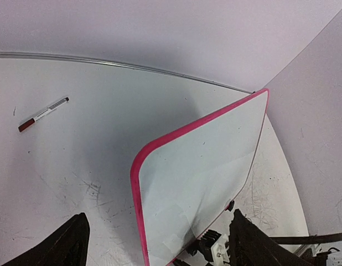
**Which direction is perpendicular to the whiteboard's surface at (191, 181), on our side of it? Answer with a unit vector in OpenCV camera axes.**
x=0.71, y=0.35, z=-0.61

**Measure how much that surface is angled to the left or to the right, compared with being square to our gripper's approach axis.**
To the right by 43°.

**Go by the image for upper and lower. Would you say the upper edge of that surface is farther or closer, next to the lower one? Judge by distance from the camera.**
Closer.

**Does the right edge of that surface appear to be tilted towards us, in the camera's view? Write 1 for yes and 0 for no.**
0

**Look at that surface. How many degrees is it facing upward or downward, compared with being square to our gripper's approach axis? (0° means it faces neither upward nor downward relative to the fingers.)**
Downward by 2°.

